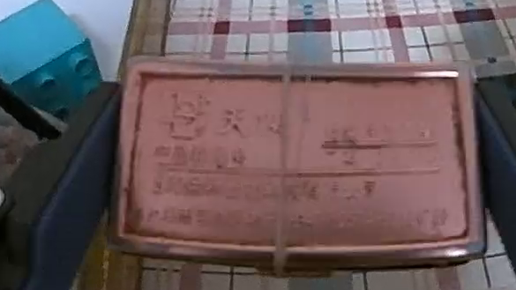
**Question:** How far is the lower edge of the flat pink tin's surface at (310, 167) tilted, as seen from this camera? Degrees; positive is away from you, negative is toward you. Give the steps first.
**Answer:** Normal (right, down, forward): x=-0.08, y=-0.29, z=-0.95
Result: -15

